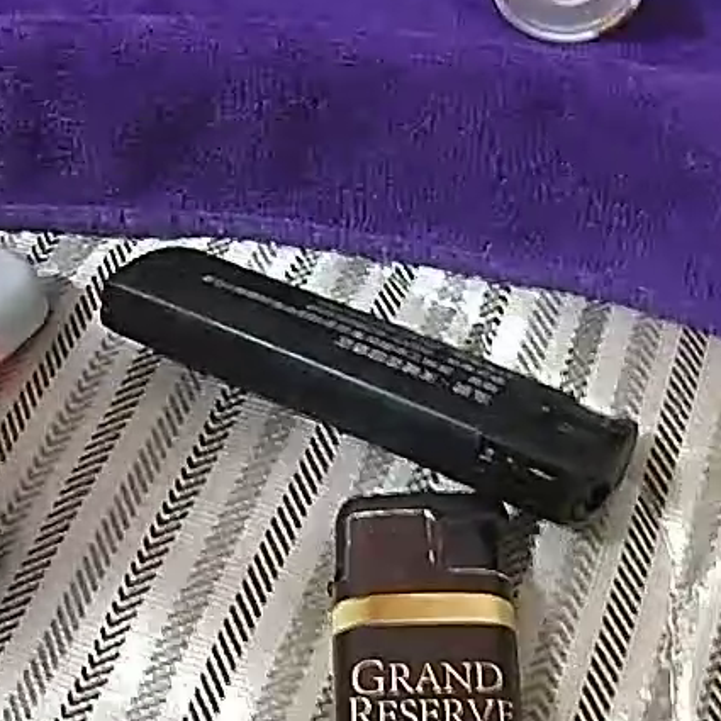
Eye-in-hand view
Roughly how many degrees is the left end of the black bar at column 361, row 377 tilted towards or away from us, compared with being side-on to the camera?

away by 20°

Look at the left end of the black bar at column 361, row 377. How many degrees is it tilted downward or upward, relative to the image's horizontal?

up by 23°

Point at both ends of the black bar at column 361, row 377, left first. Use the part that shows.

column 103, row 272 and column 618, row 487

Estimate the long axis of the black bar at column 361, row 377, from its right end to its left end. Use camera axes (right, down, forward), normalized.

(-0.87, -0.36, 0.33)

